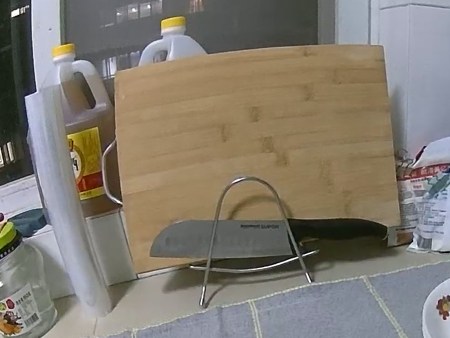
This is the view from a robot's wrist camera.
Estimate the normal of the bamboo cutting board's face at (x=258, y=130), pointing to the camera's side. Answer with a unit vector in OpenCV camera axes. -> (0.00, -0.06, -1.00)
